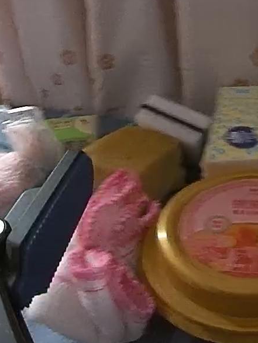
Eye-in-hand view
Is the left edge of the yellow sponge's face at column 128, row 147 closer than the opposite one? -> No.
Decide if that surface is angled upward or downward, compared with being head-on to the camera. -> Upward.
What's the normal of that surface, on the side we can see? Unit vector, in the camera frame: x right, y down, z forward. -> x=-0.21, y=-0.77, z=-0.61
